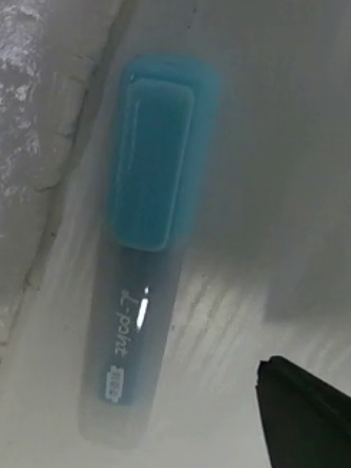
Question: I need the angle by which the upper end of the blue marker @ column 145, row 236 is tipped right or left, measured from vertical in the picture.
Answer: 10° right

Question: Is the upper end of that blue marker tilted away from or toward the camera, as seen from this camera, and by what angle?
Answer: 30° toward the camera

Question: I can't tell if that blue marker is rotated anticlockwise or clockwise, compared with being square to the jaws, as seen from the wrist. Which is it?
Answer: clockwise

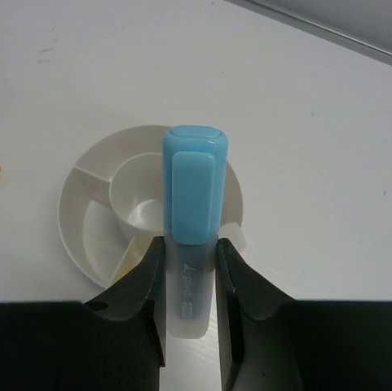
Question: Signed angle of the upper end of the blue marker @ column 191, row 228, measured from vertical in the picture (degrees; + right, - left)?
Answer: 1

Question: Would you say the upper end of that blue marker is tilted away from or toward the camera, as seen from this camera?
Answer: toward the camera

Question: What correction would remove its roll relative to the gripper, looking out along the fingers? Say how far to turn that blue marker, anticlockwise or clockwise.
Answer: turn it 2° anticlockwise

